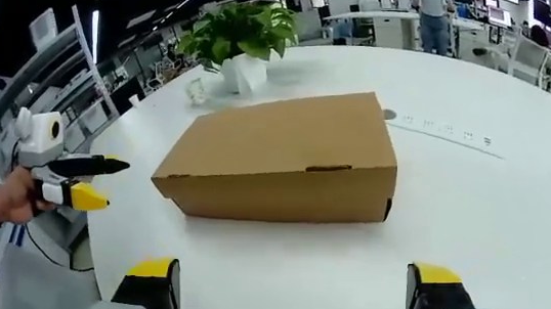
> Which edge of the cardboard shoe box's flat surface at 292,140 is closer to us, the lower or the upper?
The lower edge
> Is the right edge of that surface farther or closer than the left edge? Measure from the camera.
Closer
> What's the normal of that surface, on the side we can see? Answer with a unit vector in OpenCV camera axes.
(-0.27, -0.76, -0.59)
